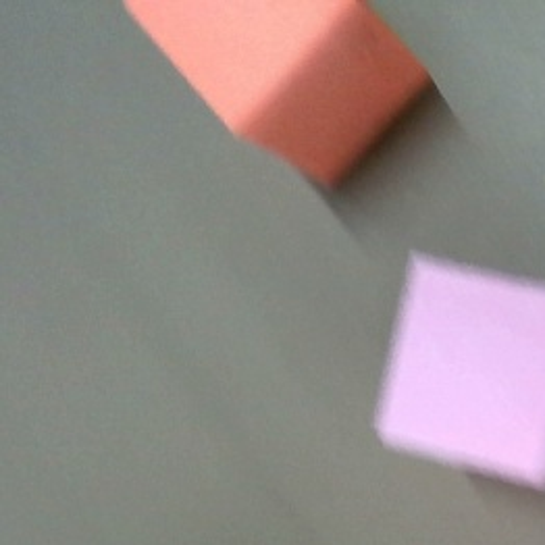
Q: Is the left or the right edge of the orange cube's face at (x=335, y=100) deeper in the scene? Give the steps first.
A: Normal (right, down, forward): (0.54, 0.68, -0.50)
Result: Right
